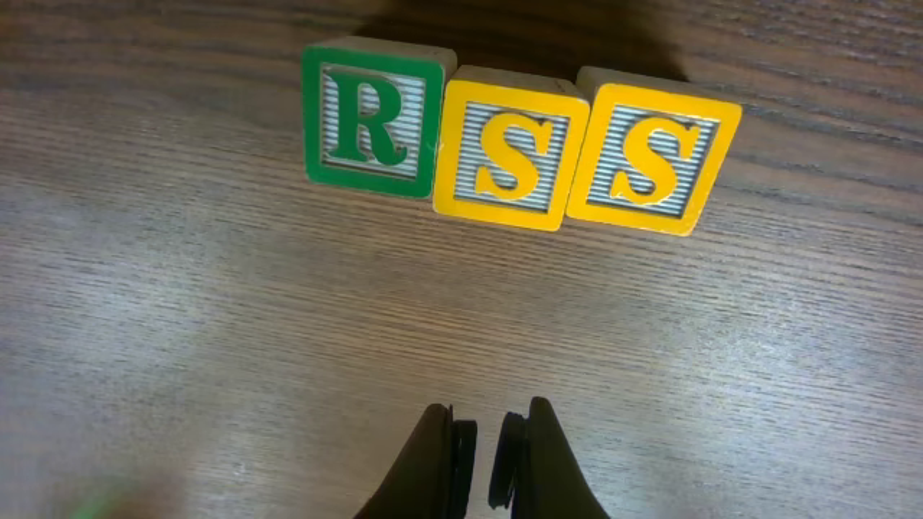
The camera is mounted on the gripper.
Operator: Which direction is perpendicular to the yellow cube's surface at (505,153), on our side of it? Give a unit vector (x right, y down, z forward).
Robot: (-0.08, 0.49, -0.87)
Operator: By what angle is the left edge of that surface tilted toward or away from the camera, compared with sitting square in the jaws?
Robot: away from the camera by 4°
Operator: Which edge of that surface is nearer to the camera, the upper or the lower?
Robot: the upper edge
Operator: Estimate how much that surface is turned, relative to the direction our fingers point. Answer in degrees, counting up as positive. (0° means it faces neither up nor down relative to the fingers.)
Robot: -5
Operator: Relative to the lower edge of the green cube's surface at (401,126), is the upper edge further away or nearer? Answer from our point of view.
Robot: nearer
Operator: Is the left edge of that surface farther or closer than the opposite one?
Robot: farther
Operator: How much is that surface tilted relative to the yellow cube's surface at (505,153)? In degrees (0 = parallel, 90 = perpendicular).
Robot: 2°
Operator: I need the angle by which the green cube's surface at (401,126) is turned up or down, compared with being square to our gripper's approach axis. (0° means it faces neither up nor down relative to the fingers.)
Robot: down by 3°
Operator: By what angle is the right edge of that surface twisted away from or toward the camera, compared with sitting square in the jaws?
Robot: toward the camera by 5°
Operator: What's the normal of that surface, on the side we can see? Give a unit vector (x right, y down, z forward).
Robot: (-0.08, 0.46, -0.88)
